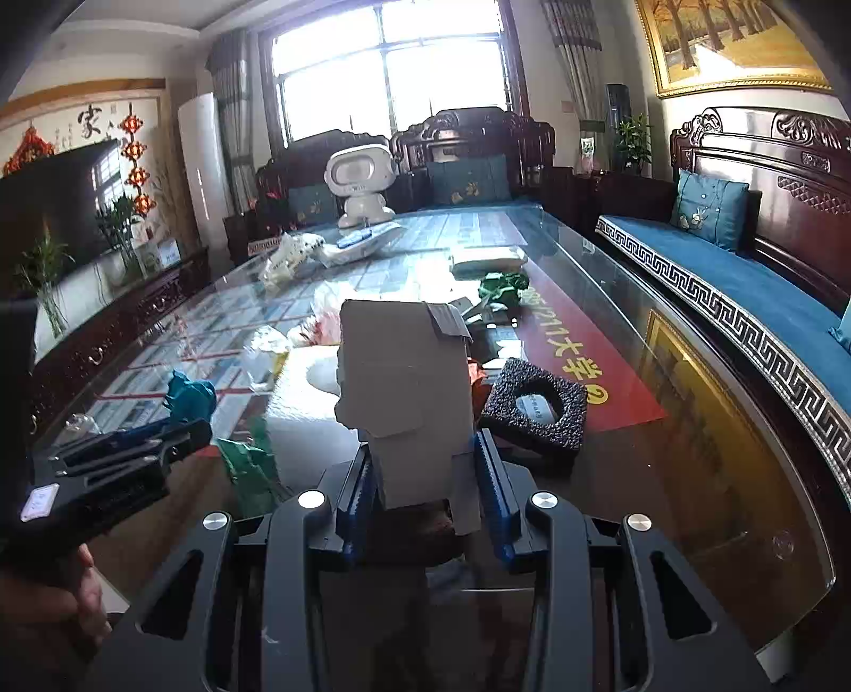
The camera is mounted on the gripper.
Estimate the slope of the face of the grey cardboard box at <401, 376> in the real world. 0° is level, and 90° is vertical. 57°
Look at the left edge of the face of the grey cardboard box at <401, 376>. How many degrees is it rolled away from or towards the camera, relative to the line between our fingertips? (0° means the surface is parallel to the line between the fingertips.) 11° towards
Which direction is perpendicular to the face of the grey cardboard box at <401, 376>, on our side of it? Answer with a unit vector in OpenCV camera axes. [0.20, -0.07, -0.98]
